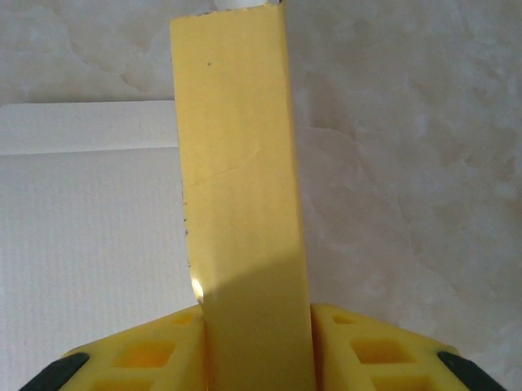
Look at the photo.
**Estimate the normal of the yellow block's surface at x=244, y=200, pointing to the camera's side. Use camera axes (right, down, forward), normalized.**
(0.02, 0.01, -1.00)

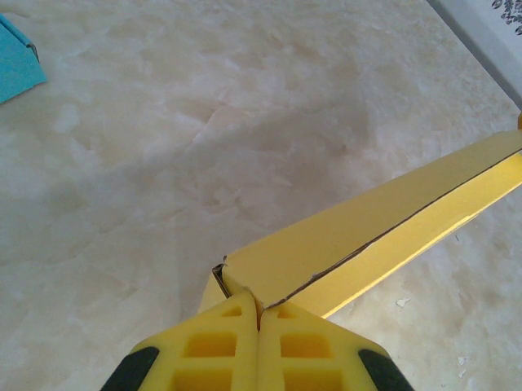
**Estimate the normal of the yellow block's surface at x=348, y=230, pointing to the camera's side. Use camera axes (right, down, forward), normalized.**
(-0.06, -0.90, -0.43)

